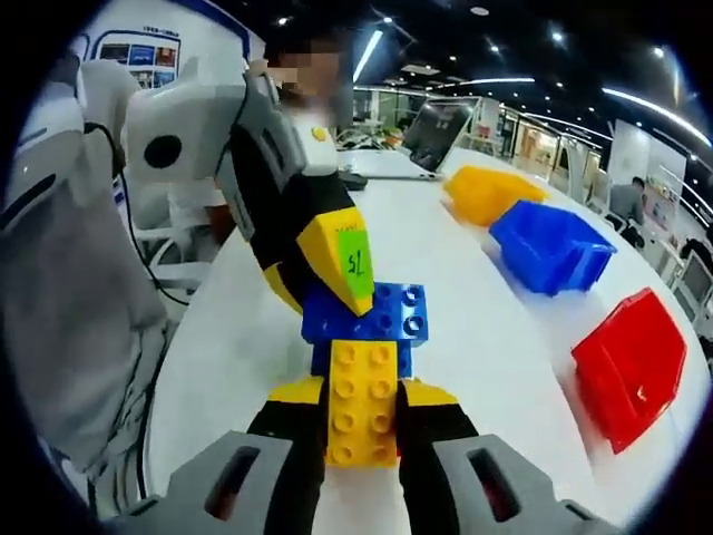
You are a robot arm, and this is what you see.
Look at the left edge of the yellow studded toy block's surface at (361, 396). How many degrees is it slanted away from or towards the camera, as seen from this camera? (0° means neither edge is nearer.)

2° towards.

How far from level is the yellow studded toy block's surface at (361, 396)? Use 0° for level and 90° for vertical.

19°.

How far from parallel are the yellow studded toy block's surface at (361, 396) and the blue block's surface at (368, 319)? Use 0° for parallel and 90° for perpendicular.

10°.

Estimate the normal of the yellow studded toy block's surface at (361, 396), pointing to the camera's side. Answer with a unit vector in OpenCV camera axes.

[0.02, -0.54, -0.84]

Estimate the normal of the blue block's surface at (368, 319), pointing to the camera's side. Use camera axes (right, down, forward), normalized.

[0.06, -0.39, -0.92]

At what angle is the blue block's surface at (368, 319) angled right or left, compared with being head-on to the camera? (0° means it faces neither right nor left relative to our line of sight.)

6° right.

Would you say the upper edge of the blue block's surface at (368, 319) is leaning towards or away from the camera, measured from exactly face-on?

Away.

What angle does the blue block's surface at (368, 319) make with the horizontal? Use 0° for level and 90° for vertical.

29°.

